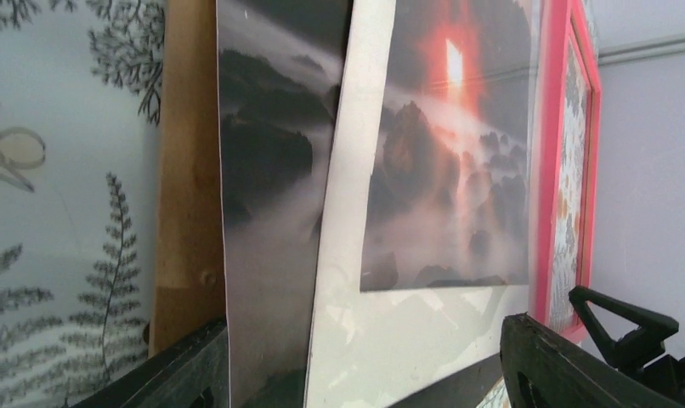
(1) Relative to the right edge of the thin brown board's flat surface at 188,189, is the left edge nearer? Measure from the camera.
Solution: yes
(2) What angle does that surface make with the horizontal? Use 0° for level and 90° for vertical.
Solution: 1 degree
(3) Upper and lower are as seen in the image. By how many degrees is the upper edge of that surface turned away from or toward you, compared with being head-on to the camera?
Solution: toward by 1 degree
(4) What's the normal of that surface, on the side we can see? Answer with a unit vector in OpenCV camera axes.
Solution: x=0.73, y=0.04, z=-0.69
